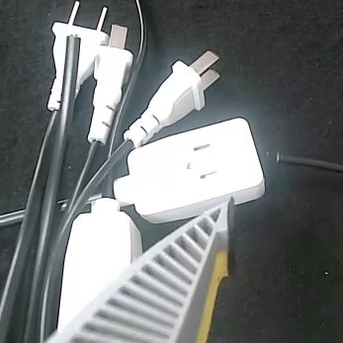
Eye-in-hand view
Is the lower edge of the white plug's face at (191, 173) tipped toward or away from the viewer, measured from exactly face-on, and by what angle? 23 deg toward
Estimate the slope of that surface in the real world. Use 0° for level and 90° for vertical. 4 deg
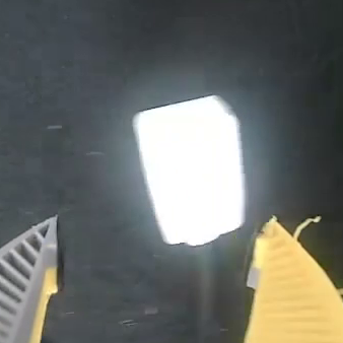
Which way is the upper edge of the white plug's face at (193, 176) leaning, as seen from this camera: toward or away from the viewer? toward
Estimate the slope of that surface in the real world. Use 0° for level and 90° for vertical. 1 deg
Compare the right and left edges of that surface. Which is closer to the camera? left
